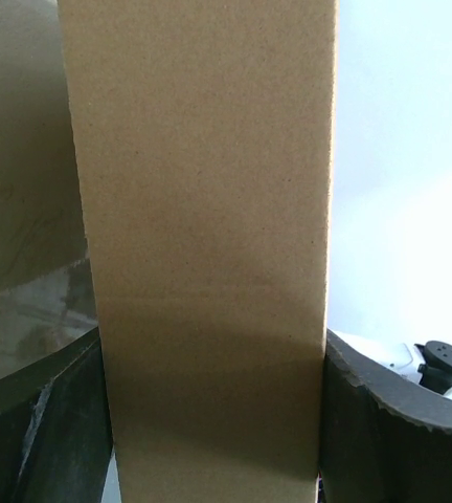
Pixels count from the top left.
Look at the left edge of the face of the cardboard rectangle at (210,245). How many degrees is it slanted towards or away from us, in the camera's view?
4° away
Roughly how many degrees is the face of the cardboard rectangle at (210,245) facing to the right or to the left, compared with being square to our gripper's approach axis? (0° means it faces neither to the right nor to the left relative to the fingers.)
1° left
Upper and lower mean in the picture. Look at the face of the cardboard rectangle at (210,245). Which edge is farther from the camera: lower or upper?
lower
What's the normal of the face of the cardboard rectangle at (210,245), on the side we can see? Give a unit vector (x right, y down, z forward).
x=-0.03, y=0.20, z=-0.98
